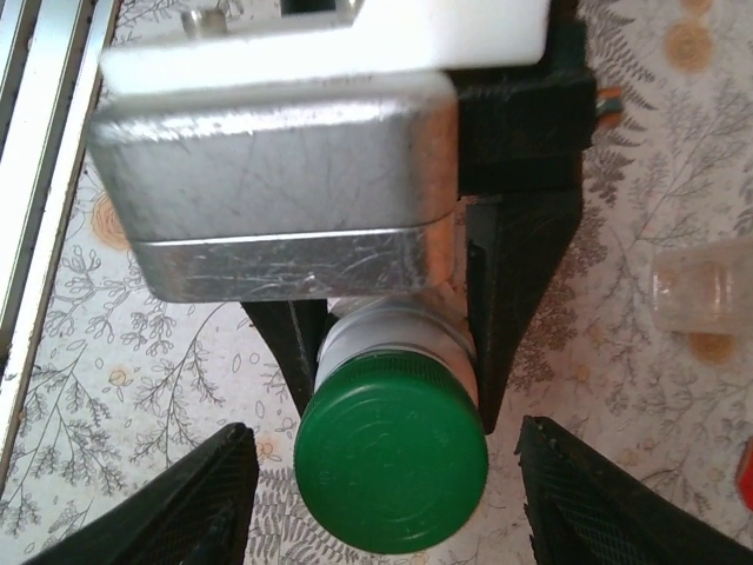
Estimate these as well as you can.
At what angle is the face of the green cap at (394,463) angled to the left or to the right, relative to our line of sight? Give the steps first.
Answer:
Normal (right, down, forward): (-0.04, 0.12, -0.99)
Result: 1 degree to the left.
